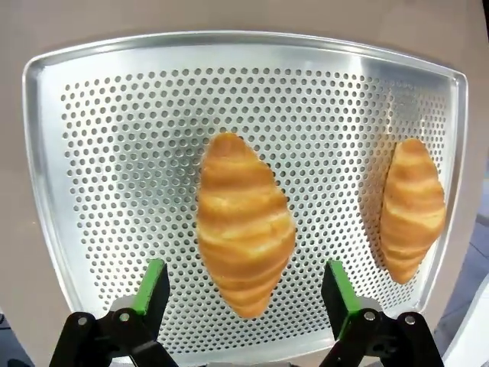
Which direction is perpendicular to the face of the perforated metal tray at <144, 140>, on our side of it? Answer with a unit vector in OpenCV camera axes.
(0.19, 0.26, -0.95)
